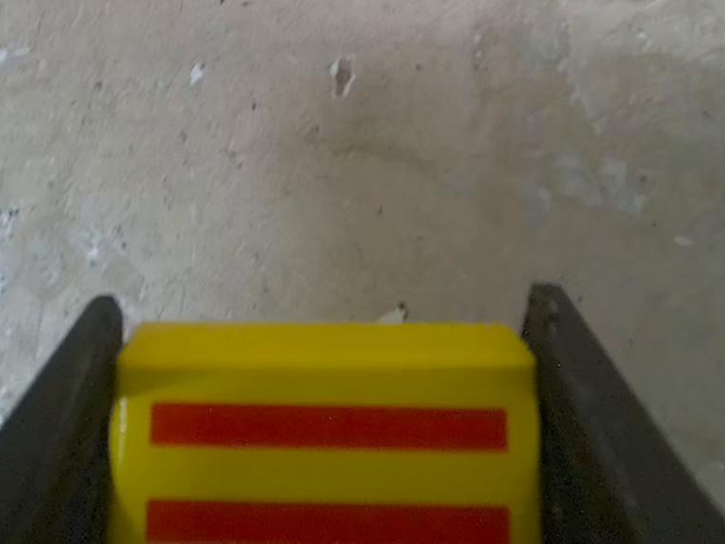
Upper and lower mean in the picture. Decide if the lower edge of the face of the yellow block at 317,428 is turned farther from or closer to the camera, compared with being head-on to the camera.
Farther from the camera
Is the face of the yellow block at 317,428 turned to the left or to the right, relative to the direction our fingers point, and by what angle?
5° to the left
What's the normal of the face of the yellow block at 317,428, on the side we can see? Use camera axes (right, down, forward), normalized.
x=0.02, y=0.13, z=-0.99
